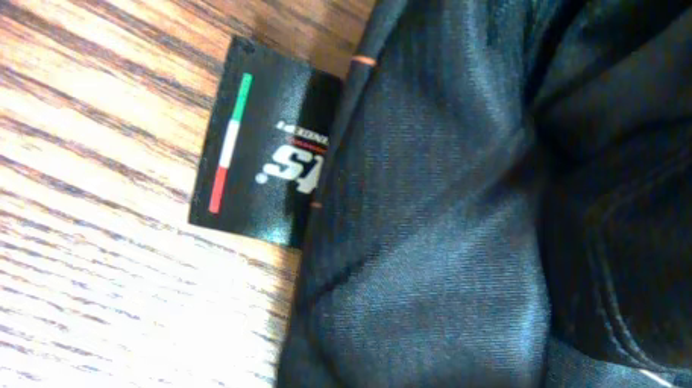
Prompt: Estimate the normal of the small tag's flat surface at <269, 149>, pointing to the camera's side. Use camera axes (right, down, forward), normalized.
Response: (-0.08, 0.13, -0.99)

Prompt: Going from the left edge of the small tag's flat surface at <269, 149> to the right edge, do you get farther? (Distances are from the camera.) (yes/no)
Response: No.

